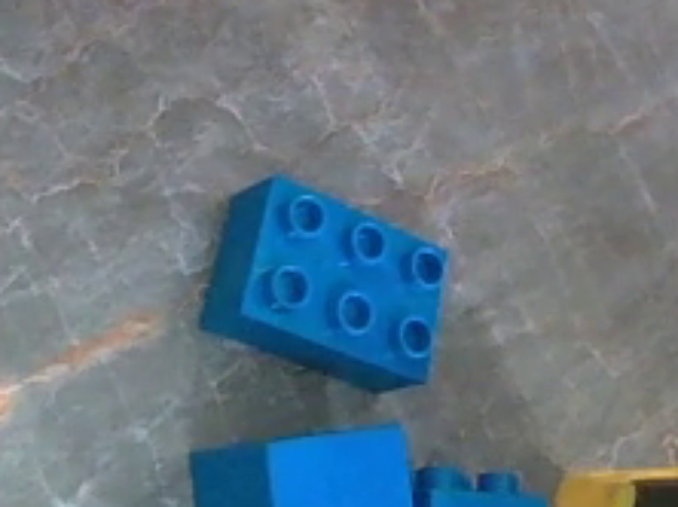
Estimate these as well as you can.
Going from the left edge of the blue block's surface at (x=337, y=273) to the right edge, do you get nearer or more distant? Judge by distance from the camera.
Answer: More distant.
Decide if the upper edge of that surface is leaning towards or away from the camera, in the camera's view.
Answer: Away.
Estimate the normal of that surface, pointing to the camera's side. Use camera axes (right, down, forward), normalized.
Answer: [0.52, -0.22, -0.83]
